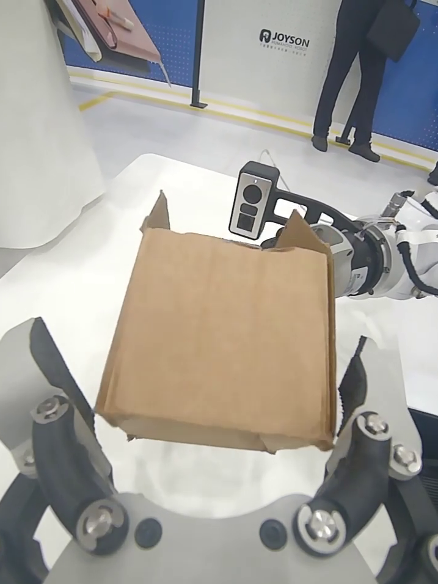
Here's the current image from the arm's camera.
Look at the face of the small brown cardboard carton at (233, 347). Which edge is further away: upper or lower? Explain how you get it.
Normal (right, down, forward): x=0.06, y=-0.48, z=-0.87
Result: upper

